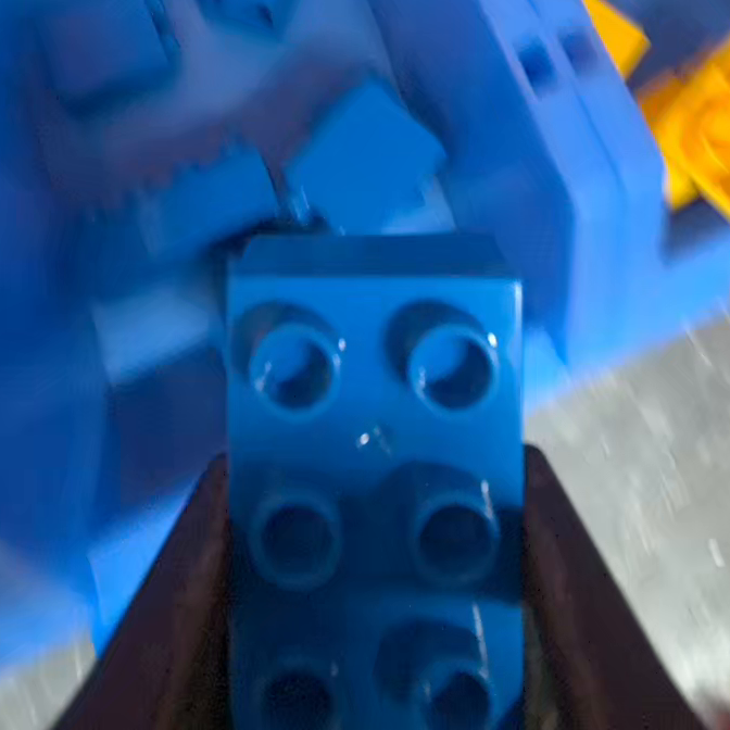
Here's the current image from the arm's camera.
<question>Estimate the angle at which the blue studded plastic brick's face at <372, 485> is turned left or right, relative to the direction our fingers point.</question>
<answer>0°</answer>
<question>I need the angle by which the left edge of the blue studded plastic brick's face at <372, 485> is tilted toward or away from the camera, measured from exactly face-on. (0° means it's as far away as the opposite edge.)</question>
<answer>0°</answer>
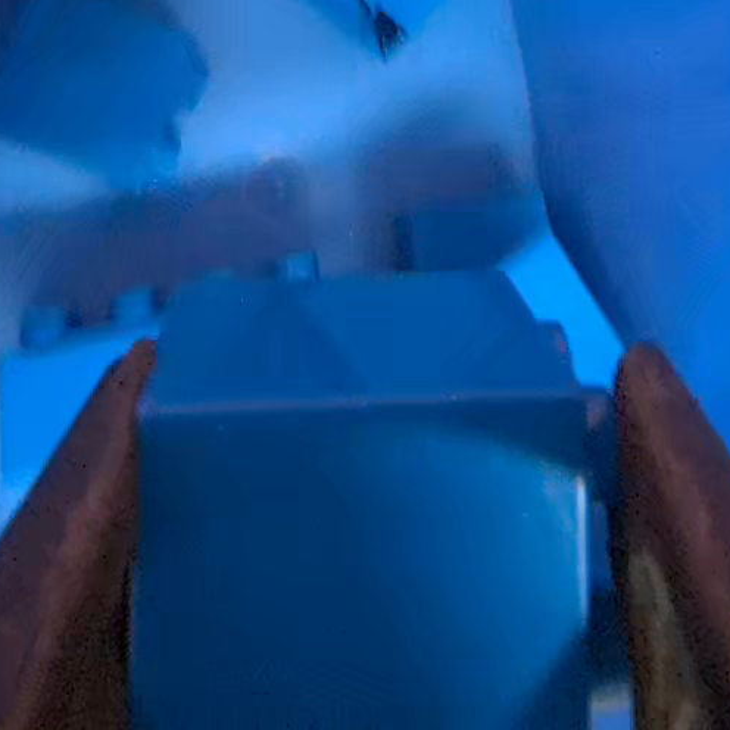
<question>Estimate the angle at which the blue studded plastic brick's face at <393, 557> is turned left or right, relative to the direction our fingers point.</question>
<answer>7° right</answer>
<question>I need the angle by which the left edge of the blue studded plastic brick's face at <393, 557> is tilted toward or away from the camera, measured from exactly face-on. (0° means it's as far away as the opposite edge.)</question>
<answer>7° toward the camera</answer>
